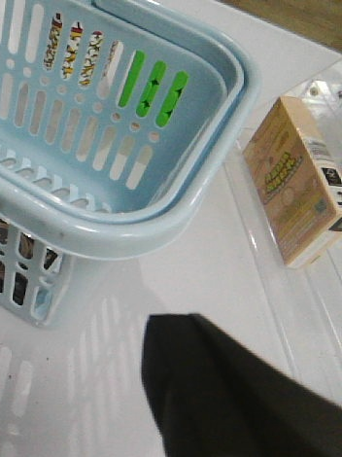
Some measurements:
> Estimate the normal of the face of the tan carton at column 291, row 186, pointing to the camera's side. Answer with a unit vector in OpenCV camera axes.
x=-0.91, y=-0.09, z=-0.40
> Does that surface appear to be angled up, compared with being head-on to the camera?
Yes.
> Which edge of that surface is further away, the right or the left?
The left edge.
